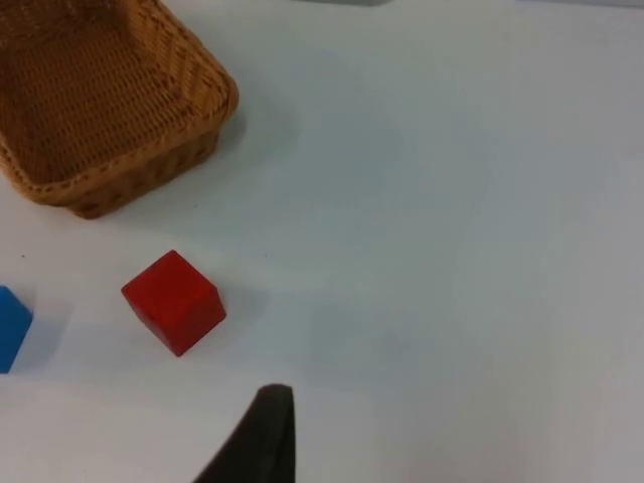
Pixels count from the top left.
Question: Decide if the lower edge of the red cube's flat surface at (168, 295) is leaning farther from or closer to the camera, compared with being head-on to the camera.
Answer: closer to the camera

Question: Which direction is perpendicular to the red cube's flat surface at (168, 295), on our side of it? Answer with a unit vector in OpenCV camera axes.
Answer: [-0.01, -0.55, -0.83]

